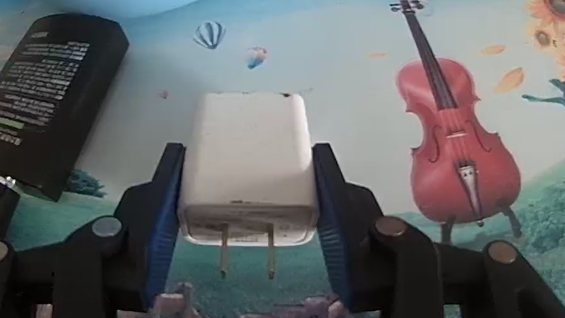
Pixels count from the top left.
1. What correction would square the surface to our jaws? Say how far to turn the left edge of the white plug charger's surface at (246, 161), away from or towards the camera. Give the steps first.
Normal (right, down, forward): [0.04, -0.51, -0.86]
Line between the fingertips: [1.00, -0.01, 0.09]
Result: turn it 2 degrees towards the camera
